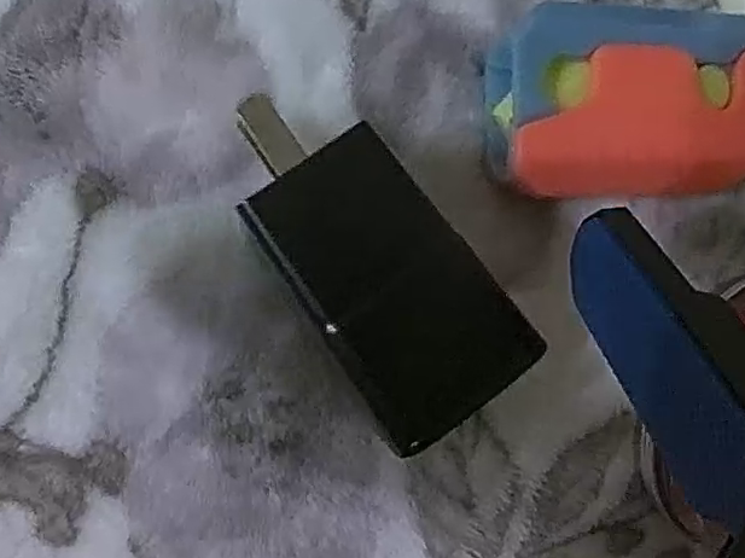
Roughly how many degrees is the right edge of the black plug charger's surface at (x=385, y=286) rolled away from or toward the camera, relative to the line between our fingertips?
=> 1° away
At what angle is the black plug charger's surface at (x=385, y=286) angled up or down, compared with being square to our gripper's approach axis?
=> 39° up
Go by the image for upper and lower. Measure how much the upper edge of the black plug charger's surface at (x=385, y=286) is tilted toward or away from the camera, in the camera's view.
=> 2° away
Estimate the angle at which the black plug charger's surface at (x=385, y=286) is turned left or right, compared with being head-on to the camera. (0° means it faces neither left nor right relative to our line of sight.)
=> 12° right
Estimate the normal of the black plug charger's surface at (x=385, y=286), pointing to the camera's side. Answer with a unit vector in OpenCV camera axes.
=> x=0.19, y=-0.04, z=-0.98
